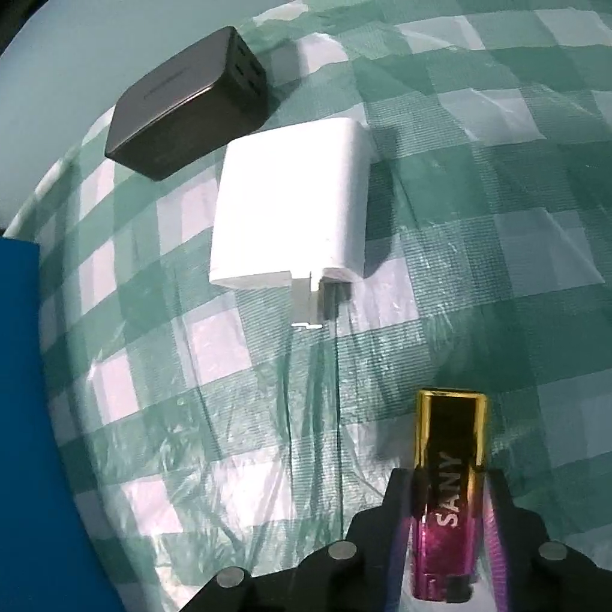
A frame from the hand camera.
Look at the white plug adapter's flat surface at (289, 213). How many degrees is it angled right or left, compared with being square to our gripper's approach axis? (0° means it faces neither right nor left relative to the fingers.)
0 deg
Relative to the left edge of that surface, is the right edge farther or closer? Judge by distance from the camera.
Closer
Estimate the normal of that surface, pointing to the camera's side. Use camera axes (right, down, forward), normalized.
x=-0.37, y=-0.05, z=-0.93
